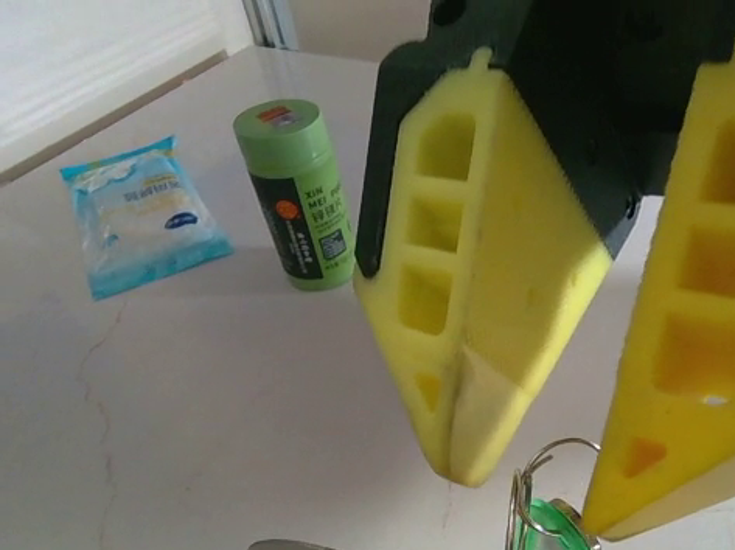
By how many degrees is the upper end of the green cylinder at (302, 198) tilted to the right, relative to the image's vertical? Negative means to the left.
-18

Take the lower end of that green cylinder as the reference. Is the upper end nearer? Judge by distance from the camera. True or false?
True

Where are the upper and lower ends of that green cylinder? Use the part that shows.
(270, 101) and (330, 287)

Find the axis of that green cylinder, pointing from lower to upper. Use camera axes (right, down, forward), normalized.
[-0.20, -0.79, -0.58]

